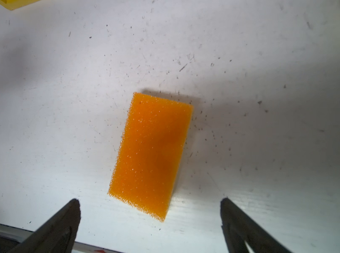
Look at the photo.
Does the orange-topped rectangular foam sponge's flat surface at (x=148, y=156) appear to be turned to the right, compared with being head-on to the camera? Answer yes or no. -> no
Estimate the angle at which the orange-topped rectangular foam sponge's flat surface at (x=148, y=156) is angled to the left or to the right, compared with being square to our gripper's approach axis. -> 17 degrees left
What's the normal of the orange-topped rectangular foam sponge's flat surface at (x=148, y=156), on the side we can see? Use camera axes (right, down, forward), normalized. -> (-0.12, -0.06, -0.99)
